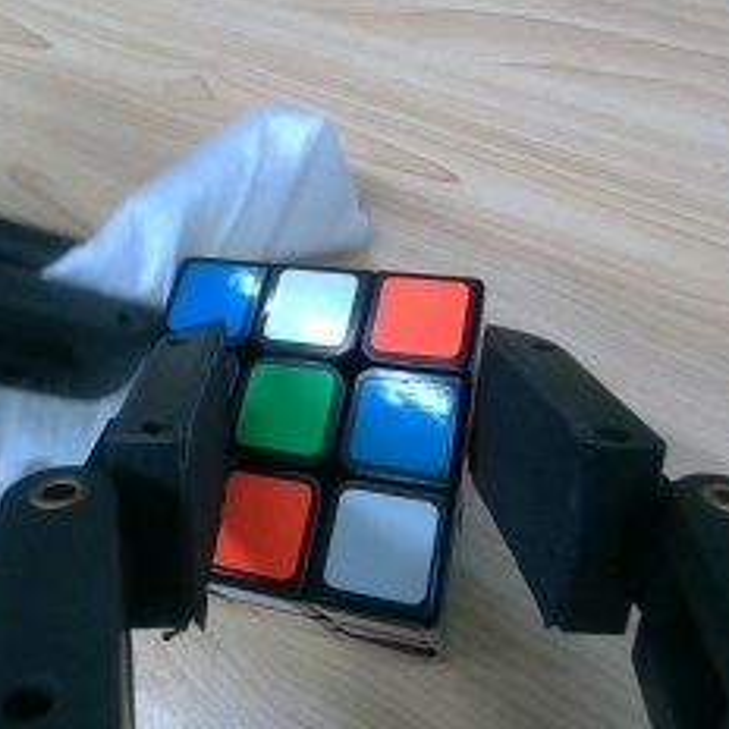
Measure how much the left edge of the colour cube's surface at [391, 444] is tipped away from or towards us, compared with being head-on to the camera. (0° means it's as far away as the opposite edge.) away by 6°
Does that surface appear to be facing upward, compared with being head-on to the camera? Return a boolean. true
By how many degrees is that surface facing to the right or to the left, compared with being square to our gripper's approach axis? left by 18°
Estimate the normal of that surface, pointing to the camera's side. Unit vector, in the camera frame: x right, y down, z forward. [-0.13, -0.35, -0.93]
